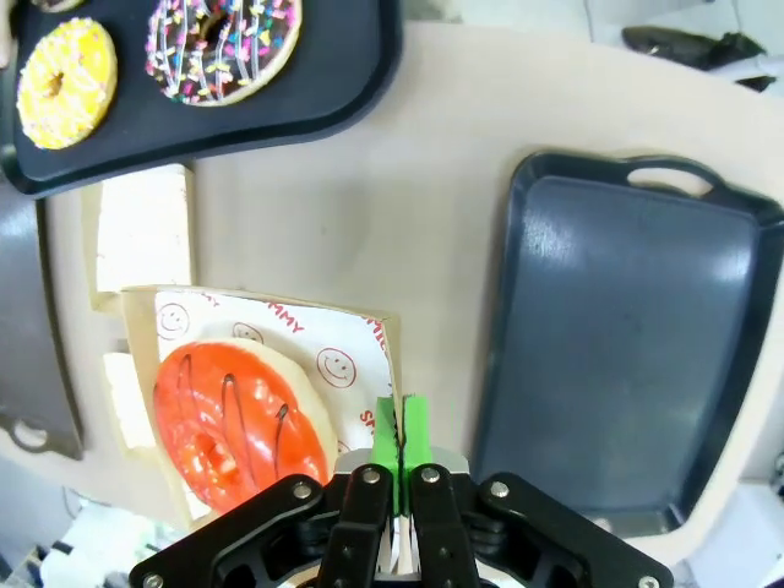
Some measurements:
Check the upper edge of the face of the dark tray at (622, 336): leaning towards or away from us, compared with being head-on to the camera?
Towards us
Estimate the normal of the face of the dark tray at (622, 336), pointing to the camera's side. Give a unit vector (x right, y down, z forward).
[-0.10, 0.28, -0.95]
